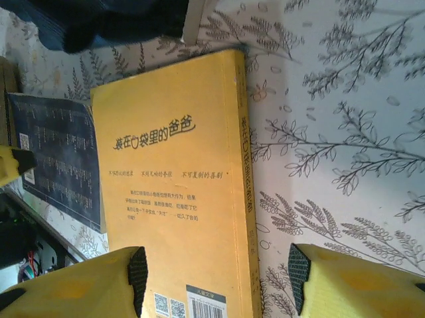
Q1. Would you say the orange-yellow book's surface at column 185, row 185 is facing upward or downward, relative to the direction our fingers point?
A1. Upward.

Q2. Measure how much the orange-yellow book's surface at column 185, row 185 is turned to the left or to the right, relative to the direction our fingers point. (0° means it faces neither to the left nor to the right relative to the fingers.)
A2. To the left by 34 degrees.

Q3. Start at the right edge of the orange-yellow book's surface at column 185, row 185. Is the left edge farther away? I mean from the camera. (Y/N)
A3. Y

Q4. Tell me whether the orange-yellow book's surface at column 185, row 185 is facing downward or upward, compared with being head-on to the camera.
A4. Downward.

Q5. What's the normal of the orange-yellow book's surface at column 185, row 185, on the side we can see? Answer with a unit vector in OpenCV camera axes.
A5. (-0.54, 0.13, -0.83)

